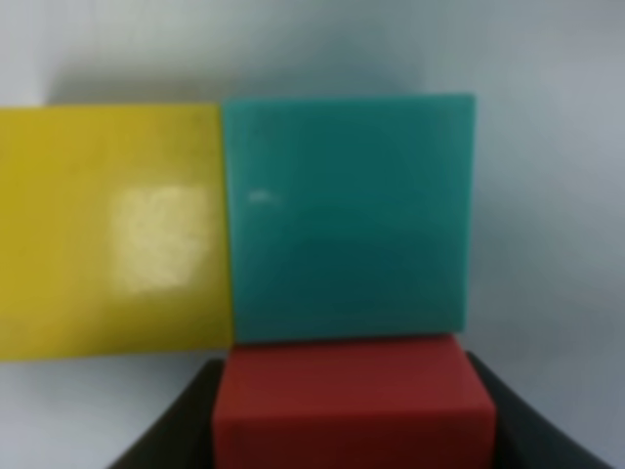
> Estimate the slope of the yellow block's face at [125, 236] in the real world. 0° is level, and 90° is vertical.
3 deg
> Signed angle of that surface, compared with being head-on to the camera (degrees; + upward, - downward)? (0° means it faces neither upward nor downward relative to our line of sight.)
-12
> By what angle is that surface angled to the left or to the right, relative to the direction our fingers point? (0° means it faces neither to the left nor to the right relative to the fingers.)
to the right by 2 deg
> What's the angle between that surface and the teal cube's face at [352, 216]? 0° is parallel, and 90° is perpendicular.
1 deg
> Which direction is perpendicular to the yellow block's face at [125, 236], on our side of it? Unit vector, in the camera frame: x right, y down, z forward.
(0.07, 0.20, -0.98)
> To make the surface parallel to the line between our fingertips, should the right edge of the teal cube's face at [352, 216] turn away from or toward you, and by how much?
turn it toward me by 2 deg
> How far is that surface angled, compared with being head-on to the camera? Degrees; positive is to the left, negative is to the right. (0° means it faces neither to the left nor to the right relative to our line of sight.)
-7
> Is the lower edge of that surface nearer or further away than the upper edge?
further away
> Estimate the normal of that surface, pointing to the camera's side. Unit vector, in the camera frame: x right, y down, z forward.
(0.06, 0.21, -0.98)
